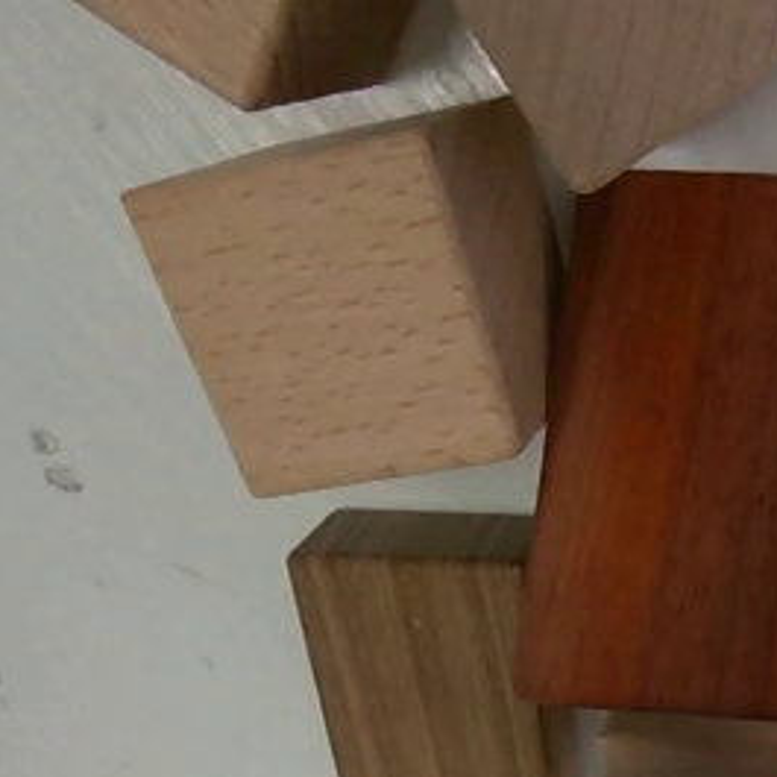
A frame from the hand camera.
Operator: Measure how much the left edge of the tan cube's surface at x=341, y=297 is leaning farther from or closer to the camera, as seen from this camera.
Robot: 25 degrees farther
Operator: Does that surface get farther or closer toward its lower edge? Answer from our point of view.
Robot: farther
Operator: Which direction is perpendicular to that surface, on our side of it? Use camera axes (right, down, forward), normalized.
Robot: x=-0.38, y=0.30, z=-0.87
